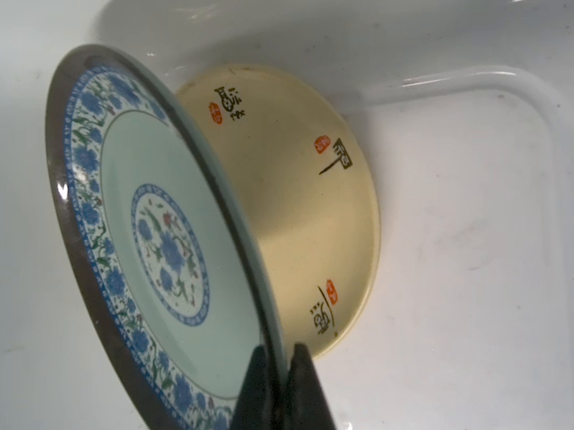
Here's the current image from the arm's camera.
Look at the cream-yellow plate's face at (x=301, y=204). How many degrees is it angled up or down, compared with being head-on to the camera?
down by 16 degrees
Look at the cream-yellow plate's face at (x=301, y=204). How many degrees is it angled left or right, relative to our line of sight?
left by 22 degrees
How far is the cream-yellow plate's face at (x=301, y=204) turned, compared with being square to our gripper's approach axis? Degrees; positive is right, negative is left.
-27
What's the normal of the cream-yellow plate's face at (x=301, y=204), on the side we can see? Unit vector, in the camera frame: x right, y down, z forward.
[-0.39, 0.28, -0.88]
